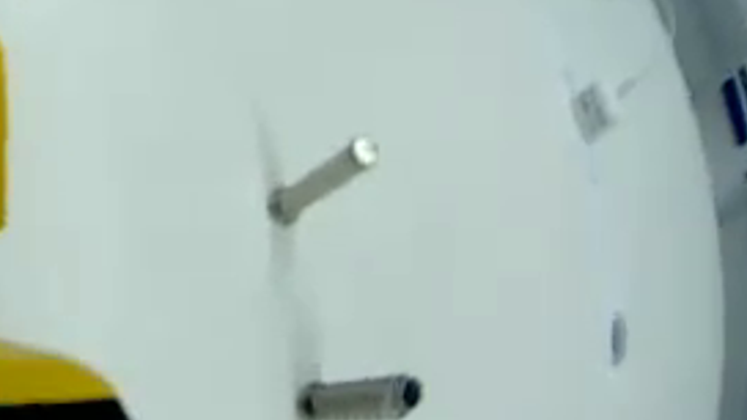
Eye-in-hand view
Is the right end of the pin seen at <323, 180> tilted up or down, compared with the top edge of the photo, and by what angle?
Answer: 33 degrees up
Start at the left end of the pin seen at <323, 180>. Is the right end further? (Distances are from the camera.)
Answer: nope
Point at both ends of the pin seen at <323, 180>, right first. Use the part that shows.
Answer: <375, 144> and <270, 213>
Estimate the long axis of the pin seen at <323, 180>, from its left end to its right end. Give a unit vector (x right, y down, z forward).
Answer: x=0.65, y=-0.30, z=-0.69
